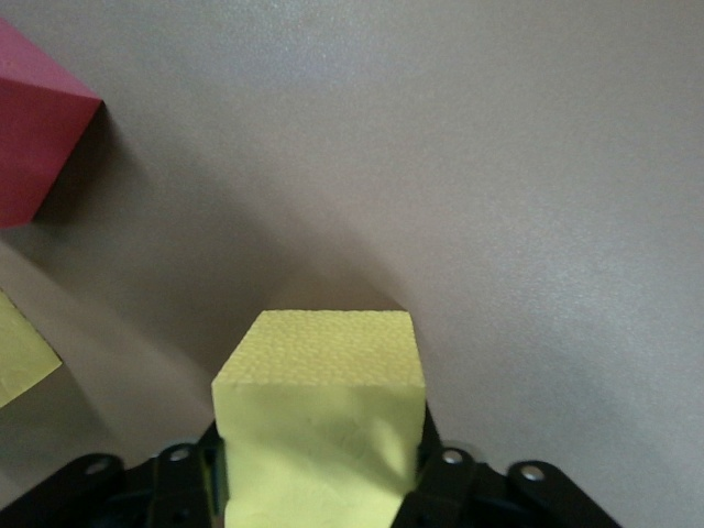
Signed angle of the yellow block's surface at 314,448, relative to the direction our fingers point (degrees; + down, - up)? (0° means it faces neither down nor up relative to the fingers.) 9
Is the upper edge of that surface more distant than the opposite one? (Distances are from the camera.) no
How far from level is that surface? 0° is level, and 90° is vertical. 2°
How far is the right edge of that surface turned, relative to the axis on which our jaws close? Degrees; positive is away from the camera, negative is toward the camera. -2
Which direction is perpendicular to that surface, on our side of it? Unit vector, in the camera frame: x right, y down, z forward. x=-0.04, y=0.24, z=-0.97
